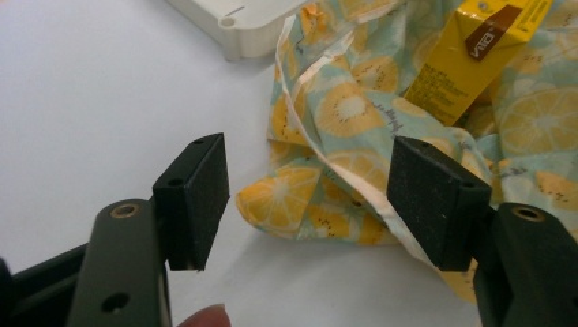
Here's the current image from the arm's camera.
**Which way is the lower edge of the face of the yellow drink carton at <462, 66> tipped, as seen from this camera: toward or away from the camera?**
Away from the camera.

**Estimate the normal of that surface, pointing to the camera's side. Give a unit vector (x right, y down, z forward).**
[-0.62, 0.64, -0.46]

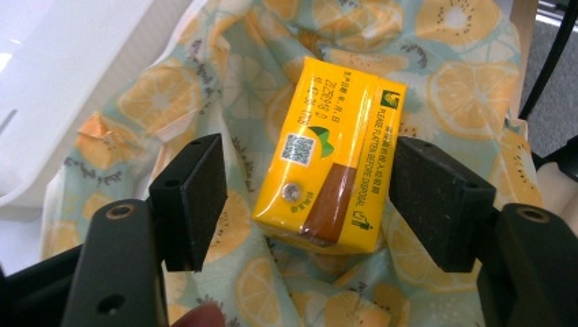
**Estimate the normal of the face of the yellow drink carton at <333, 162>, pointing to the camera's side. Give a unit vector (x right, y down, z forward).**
[0.05, -0.28, -0.96]

